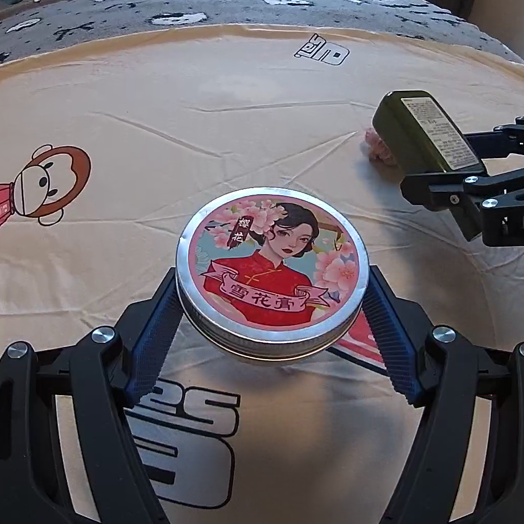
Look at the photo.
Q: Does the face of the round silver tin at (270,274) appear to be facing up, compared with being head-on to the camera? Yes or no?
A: yes
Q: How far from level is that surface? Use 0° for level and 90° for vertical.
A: 3°
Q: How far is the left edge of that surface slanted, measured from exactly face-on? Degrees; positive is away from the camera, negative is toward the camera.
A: -6
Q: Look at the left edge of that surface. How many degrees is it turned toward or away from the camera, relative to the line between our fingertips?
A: toward by 5°
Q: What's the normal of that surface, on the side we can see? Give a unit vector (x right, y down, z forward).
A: [0.07, -0.52, -0.85]
